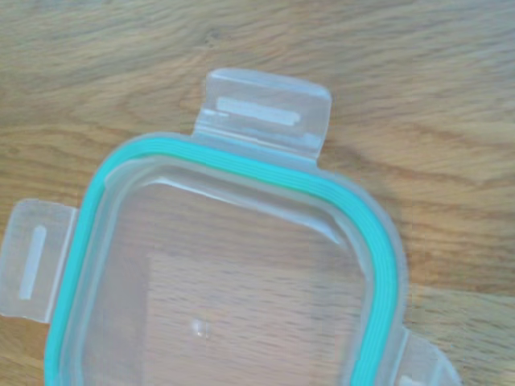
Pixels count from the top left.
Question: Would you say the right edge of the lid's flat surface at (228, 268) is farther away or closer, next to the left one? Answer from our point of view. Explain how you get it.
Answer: Normal (right, down, forward): x=-0.42, y=-0.05, z=-0.91
Result: closer

